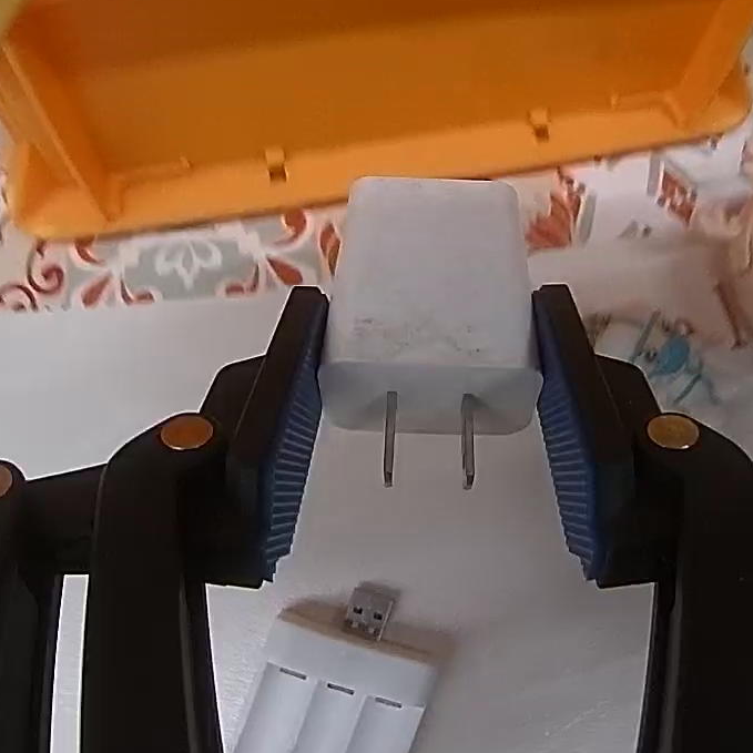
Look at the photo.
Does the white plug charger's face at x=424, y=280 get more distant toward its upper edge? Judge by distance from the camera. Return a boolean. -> True
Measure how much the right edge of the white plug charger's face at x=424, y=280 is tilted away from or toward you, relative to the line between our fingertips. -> Away from me by 1 deg.
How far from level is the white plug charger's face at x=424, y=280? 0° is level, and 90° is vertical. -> 9 deg.
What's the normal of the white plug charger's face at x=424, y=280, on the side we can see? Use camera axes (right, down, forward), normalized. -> x=-0.04, y=-0.40, z=-0.91
